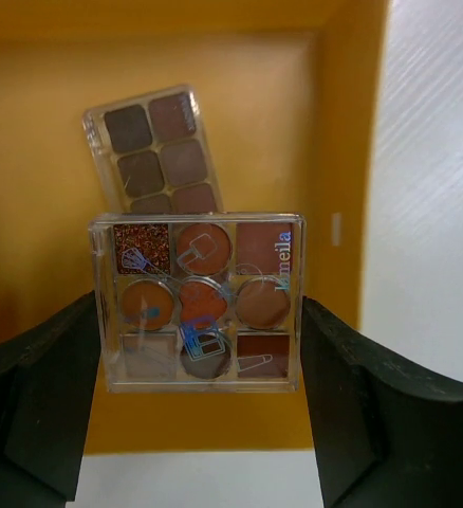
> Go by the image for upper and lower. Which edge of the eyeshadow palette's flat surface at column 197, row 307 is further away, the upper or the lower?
Lower.
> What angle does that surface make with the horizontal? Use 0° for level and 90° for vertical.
3 degrees.
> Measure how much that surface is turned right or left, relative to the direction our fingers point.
1 degree left.
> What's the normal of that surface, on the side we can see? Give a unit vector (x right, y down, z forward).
(0.01, 0.25, -0.97)
